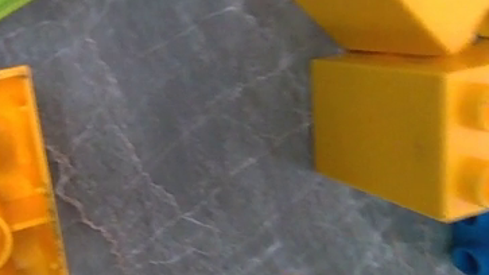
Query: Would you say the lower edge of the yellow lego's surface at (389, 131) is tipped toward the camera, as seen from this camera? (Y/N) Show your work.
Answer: Normal (right, down, forward): [-0.83, 0.22, -0.51]
Result: N
